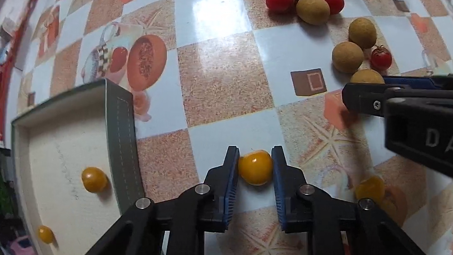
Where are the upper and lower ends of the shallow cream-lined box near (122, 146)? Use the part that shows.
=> (119, 80) and (135, 212)
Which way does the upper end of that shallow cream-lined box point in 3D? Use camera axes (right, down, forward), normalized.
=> x=-0.19, y=-0.97, z=0.13
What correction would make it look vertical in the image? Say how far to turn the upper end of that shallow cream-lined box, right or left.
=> Turn it 7 degrees right
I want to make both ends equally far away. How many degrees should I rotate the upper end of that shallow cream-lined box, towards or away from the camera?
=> Turn it 6 degrees towards the camera
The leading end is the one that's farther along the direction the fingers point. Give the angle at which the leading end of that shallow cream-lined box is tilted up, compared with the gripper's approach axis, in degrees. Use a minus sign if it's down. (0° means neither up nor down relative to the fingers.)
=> 61
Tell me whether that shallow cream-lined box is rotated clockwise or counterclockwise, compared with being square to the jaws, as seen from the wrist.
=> Counterclockwise
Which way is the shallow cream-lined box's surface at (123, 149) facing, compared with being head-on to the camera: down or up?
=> Up
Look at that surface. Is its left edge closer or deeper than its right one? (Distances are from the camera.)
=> Closer
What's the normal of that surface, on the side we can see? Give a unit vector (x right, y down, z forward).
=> x=0.98, y=-0.20, z=-0.08
